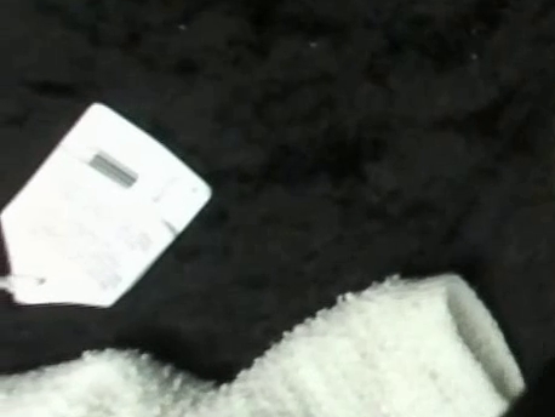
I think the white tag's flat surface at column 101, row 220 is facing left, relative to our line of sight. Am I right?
Yes.

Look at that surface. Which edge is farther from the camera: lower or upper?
The lower edge.

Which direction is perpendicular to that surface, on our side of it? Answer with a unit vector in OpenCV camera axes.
(-0.41, 0.34, -0.85)

